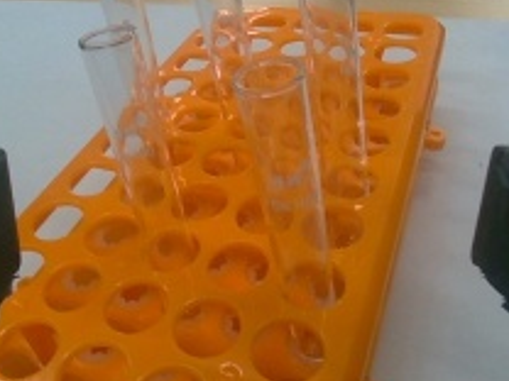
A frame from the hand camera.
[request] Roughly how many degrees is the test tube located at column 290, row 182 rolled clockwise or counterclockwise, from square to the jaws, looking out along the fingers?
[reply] 14 degrees CCW
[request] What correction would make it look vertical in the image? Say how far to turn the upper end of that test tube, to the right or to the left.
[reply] turn it 11 degrees right
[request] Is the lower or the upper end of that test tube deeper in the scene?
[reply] lower
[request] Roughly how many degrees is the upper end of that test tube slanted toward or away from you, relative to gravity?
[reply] 13 degrees away
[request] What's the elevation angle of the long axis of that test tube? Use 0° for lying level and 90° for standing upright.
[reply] 75 degrees
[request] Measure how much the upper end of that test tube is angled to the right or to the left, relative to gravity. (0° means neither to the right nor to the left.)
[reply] 8 degrees left
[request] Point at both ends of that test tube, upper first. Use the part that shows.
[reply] column 266, row 57 and column 314, row 307
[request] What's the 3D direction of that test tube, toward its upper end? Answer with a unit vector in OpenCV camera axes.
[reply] (-0.20, -0.86, -0.48)
